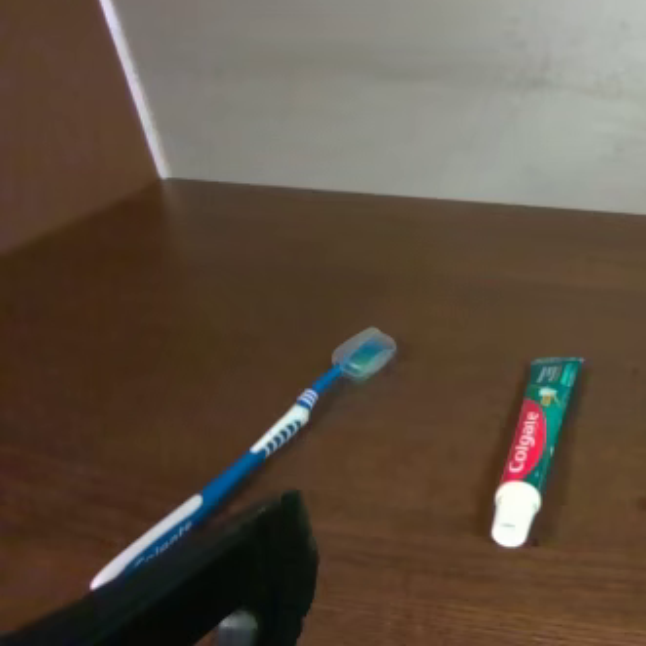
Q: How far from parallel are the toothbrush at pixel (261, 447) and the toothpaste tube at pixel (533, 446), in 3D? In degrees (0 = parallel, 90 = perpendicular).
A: 11 degrees
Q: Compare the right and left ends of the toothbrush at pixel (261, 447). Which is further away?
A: Right
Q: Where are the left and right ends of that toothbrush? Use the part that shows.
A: (101, 596) and (384, 331)
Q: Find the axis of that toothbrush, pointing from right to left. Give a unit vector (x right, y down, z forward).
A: [-0.58, 0.51, -0.63]
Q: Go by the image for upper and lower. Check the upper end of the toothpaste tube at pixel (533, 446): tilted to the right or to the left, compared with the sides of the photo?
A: Right
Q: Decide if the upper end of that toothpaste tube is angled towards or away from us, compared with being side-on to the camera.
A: Away
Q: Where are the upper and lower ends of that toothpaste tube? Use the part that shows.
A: (560, 353) and (504, 545)
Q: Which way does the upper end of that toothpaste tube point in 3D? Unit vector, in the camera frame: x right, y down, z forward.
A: [0.44, -0.50, 0.75]
